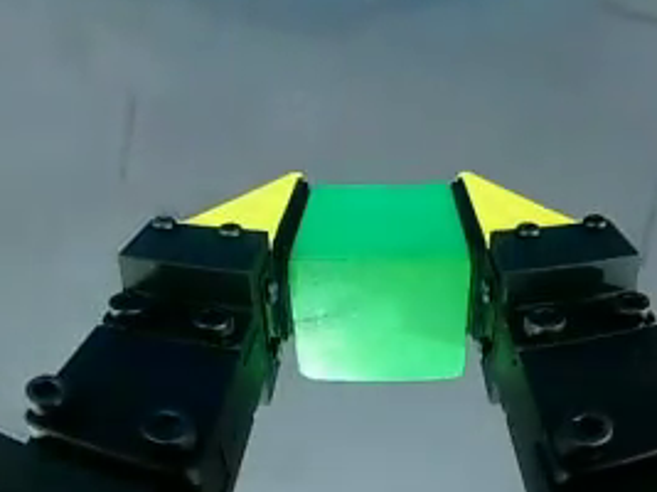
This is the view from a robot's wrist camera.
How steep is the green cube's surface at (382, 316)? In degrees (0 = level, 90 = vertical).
3°.
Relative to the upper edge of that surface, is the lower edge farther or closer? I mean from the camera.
Farther.
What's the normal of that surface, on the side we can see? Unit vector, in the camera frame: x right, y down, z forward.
x=-0.12, y=0.34, z=-0.93
